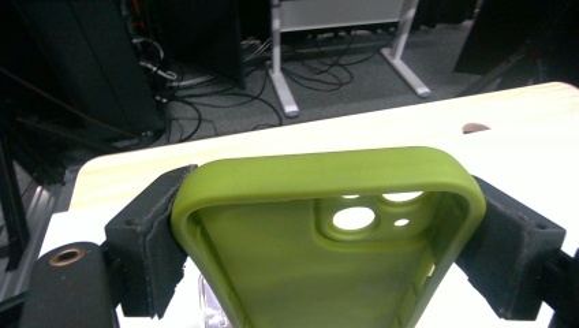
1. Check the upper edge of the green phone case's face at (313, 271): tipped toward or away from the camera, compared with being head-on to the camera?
Toward
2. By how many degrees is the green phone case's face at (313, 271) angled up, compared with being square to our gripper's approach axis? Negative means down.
-21
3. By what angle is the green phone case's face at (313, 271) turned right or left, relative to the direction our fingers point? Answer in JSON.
{"direction": "none", "degrees": 0}
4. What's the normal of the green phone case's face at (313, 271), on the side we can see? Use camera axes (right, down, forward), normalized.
x=0.01, y=0.63, z=-0.78
